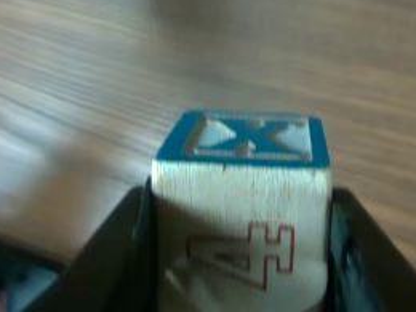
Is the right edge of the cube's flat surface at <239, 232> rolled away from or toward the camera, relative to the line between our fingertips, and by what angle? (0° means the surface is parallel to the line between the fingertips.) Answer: 5° toward
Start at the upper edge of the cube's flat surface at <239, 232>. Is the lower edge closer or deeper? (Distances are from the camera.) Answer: Deeper
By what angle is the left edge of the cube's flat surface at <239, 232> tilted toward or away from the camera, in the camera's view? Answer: 7° away
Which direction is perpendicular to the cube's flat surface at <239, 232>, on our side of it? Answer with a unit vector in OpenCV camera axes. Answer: x=-0.16, y=0.34, z=-0.93
